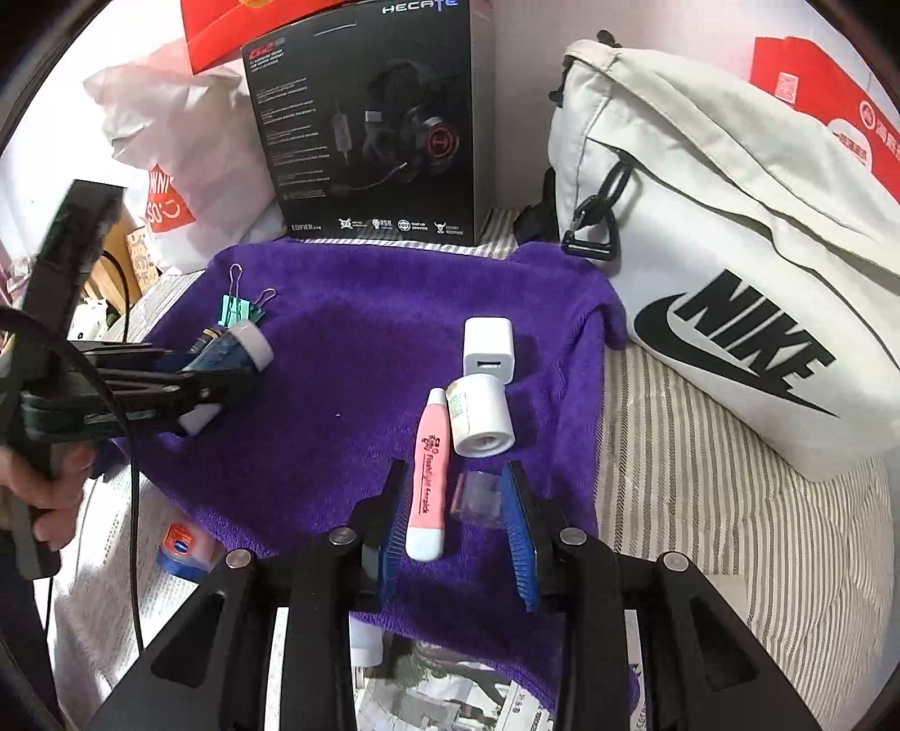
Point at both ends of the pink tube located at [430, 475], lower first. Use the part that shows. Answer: [424, 562] and [437, 388]
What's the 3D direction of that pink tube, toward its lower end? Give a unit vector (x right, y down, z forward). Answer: x=-0.05, y=0.78, z=-0.63
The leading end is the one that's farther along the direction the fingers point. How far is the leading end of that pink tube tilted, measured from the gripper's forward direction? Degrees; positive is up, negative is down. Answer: 39
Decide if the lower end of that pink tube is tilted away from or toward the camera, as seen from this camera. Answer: toward
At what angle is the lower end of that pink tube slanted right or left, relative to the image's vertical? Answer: 4 deg left
